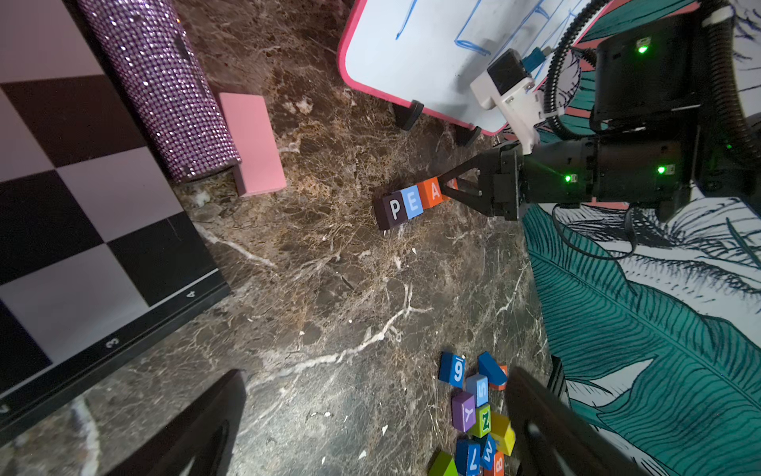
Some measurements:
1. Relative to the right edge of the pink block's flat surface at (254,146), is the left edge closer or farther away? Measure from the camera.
Closer.
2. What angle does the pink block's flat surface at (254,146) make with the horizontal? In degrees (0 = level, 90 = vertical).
1°.
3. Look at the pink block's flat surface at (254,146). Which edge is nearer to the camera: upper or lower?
Lower.
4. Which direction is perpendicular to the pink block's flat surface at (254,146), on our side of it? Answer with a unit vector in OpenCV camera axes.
[0.70, -0.09, -0.71]
